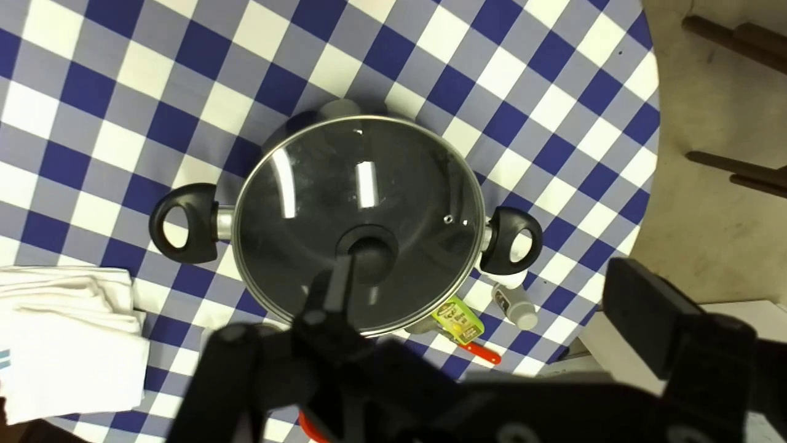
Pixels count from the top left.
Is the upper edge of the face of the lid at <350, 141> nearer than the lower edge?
yep
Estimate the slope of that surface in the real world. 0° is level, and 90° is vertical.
3°
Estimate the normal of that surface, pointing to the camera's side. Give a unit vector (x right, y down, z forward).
x=0.18, y=0.50, z=-0.85
